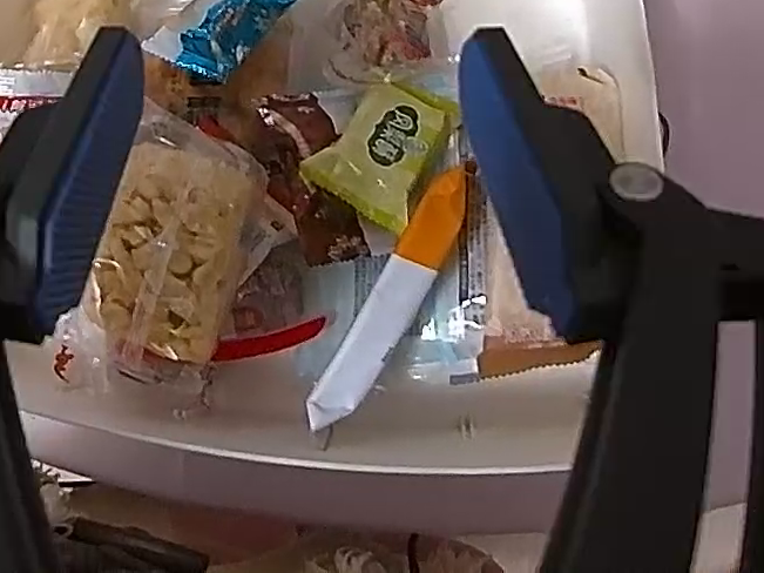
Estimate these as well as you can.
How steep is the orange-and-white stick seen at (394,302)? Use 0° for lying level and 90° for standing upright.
8 degrees.
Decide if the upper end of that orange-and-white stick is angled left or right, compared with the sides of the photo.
Right.
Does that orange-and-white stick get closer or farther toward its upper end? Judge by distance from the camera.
Closer.
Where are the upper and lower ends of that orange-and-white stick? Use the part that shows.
(466,166) and (313,431)
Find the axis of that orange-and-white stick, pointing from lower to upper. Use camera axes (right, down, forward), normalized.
x=0.46, y=-0.88, z=-0.14
